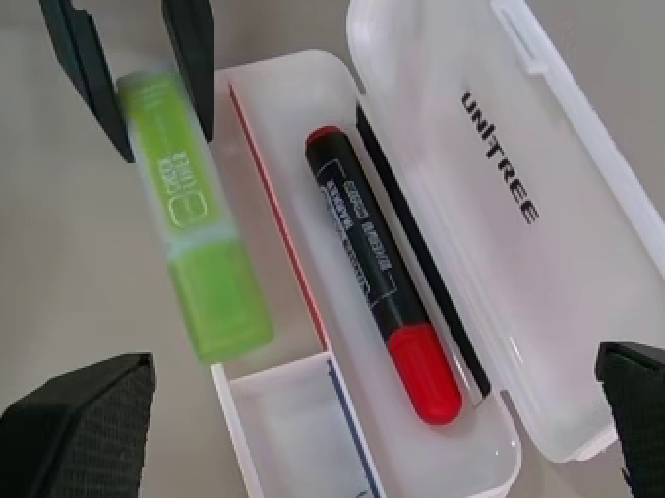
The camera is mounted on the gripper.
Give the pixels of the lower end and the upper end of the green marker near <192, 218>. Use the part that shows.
<234, 357> and <147, 71>
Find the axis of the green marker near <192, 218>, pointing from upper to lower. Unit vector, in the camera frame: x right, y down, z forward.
(0.32, 0.84, -0.44)
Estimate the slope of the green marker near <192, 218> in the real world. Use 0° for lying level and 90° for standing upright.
4 degrees
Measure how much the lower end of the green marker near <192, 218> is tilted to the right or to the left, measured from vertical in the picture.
right by 17 degrees
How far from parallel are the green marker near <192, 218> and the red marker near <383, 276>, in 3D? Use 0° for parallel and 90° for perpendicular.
2 degrees
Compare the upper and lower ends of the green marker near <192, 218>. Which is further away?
upper
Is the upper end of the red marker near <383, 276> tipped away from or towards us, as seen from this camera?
away
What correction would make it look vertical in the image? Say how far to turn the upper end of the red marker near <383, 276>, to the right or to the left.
turn it right by 23 degrees
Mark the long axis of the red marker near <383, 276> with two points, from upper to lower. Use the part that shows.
<320, 129> and <446, 424>
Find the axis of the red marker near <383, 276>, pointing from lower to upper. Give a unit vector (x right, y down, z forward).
(-0.33, -0.82, 0.47)
